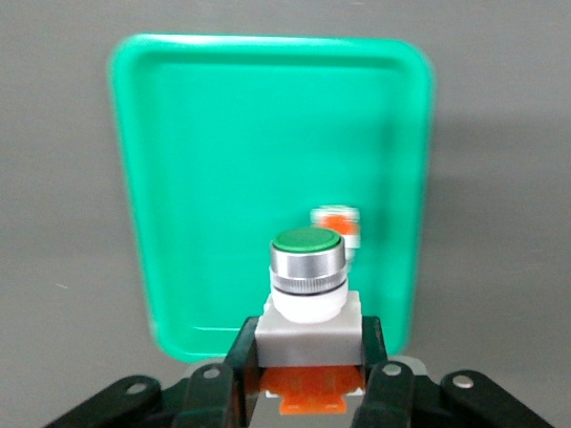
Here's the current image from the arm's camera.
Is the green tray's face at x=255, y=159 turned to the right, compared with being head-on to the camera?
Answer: No.
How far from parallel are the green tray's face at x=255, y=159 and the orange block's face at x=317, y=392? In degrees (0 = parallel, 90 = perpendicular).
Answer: 48 degrees.
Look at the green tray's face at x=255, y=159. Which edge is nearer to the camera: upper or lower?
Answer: The upper edge.
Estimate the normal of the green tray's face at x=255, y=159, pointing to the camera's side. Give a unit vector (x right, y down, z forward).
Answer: (-0.11, 0.38, -0.92)
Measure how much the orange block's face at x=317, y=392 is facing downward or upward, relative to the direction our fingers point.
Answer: 31 degrees upward.
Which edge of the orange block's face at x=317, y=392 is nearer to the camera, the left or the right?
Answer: The right edge.
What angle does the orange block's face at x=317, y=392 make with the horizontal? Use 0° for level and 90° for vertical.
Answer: 48 degrees.
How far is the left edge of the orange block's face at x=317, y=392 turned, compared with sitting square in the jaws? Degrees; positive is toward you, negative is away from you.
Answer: -7
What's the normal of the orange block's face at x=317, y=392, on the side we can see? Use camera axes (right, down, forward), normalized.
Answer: (-0.26, -0.41, -0.87)
